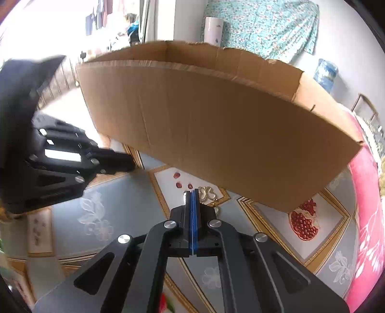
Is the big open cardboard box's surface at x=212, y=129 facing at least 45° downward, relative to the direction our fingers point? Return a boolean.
false
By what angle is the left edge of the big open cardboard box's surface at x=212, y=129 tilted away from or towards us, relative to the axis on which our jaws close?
away by 25°
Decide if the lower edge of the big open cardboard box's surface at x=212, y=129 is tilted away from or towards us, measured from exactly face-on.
away
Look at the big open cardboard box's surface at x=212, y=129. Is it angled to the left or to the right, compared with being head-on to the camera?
left
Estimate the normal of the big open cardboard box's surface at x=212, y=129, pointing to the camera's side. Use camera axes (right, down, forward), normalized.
(-0.42, 0.68, -0.60)
